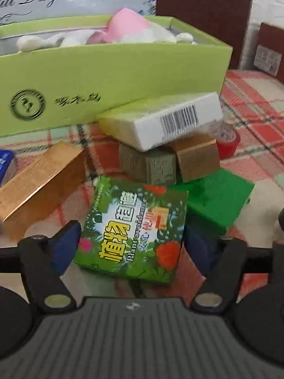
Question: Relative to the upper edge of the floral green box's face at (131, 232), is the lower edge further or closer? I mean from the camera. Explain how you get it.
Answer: Normal (right, down, forward): x=-0.02, y=-0.38, z=-0.93
Result: closer

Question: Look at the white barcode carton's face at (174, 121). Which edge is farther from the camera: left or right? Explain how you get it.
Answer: Normal (right, down, forward): x=0.35, y=0.26, z=-0.90
Result: right

